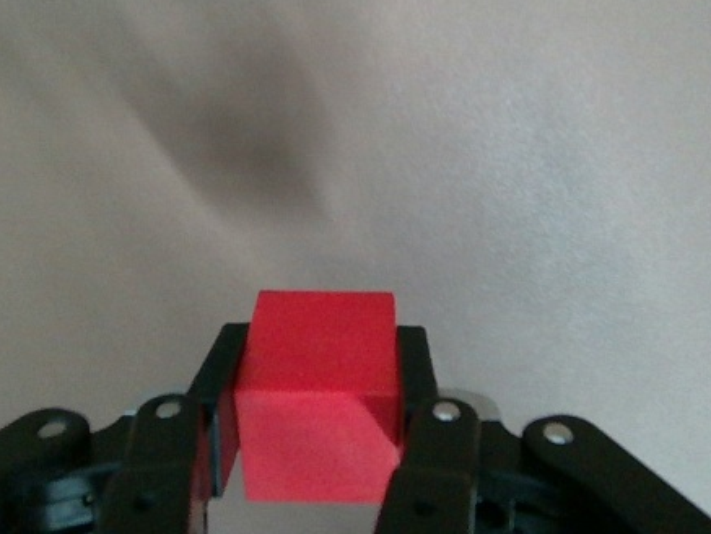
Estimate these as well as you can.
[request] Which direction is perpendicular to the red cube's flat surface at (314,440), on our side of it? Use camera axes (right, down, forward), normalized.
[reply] [-0.04, 0.49, -0.87]
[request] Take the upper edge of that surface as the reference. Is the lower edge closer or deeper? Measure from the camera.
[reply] Deeper
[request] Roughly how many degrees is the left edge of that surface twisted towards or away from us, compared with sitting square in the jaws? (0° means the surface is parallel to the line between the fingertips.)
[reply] 2 degrees away from us
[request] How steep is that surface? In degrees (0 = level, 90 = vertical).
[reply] 3 degrees
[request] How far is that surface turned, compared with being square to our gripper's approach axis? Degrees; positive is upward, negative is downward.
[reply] -14
